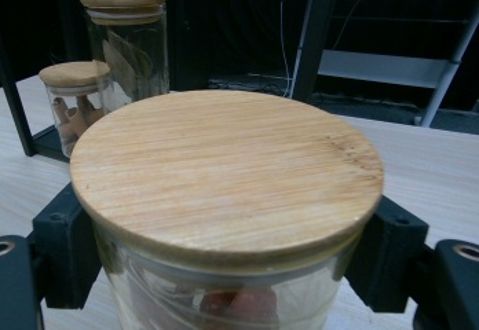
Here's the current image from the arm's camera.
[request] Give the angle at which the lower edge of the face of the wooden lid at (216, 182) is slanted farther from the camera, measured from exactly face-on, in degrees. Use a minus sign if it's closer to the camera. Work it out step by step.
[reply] Normal (right, down, forward): x=0.09, y=-0.81, z=-0.58
Result: -51
